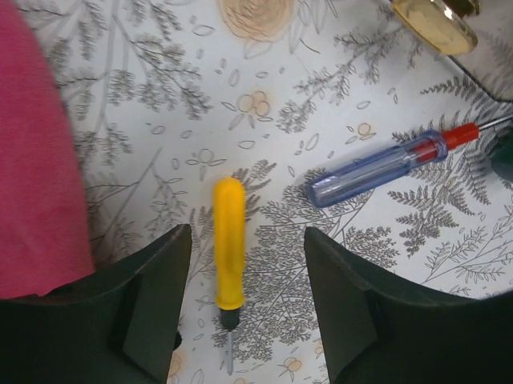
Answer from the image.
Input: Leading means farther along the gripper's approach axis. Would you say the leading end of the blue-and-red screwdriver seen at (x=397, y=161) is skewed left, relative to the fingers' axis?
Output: No.
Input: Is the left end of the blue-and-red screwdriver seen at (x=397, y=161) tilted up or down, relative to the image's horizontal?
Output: Down.
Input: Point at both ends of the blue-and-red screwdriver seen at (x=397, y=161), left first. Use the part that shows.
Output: (x=308, y=199) and (x=511, y=113)
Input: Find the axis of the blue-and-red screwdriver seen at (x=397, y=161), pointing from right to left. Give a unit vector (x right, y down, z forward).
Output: (-0.92, 0.39, -0.03)
